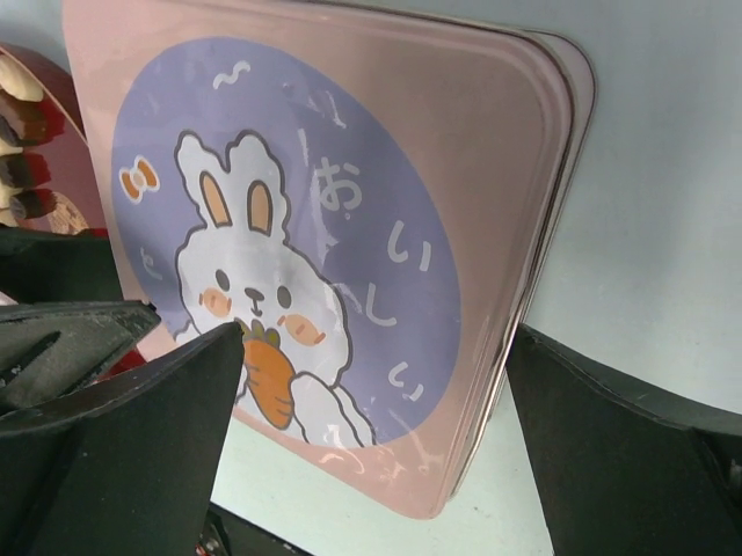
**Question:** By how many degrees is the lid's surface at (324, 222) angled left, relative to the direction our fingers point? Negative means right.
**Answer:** 32

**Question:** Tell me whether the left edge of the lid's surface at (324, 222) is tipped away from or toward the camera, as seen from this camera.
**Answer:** Away.

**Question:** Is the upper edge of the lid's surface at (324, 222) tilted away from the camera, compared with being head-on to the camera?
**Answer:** No.

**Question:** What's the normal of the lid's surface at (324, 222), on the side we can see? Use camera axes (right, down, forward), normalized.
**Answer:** [-0.51, 0.41, -0.75]

